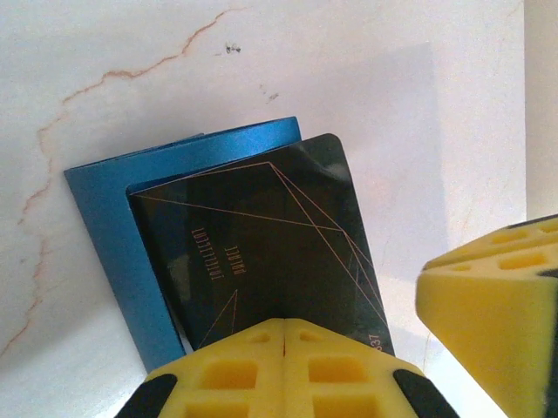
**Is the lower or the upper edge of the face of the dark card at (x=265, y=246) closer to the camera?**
Upper.

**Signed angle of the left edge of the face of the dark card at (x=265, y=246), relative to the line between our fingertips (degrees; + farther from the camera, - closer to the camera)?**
-6

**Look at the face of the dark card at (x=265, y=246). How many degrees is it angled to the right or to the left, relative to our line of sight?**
Right by 3°.

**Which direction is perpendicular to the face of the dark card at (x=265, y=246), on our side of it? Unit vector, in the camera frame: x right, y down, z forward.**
[0.08, 0.27, -0.96]

